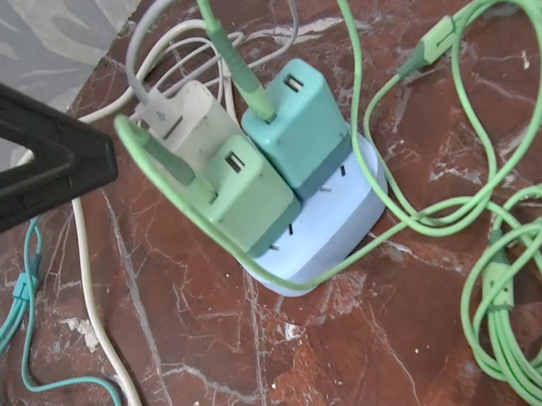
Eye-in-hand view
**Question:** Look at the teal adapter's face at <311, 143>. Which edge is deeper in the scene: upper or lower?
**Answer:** lower

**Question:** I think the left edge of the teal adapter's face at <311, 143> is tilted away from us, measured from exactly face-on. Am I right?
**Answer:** no

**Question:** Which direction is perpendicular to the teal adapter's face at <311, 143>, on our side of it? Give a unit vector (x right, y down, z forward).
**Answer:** x=0.54, y=0.44, z=-0.72

